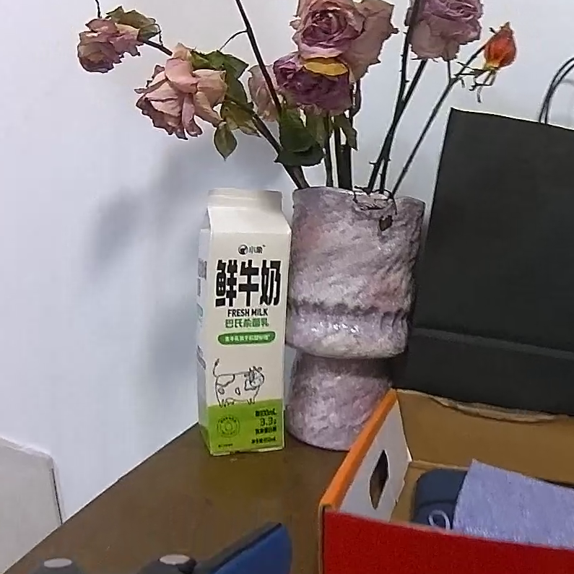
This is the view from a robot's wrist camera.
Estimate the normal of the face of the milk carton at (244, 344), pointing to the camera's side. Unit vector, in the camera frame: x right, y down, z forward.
x=0.27, y=0.11, z=-0.96
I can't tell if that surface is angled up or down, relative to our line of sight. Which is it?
down
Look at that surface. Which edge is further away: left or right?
right
